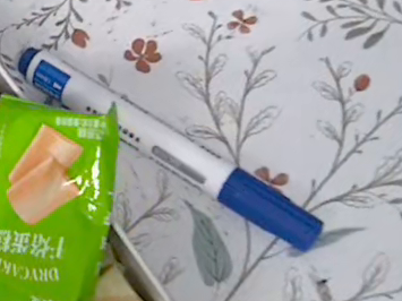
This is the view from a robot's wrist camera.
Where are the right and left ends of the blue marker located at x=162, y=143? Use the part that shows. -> x=317, y=239 and x=20, y=55
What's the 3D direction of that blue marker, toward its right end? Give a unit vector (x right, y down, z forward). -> x=0.83, y=0.50, z=-0.23
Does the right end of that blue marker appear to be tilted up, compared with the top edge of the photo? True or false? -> False
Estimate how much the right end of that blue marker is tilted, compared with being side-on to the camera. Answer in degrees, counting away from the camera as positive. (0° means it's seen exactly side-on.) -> -17
